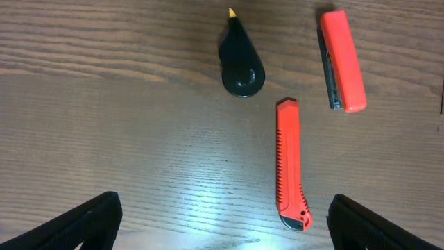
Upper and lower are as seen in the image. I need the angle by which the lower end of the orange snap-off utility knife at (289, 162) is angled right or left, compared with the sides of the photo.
2 degrees right
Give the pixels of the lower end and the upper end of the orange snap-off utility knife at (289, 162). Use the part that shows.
(291, 229) and (287, 100)
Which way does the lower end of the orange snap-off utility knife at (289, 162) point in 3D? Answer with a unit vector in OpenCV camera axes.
(0.04, 1.00, 0.00)
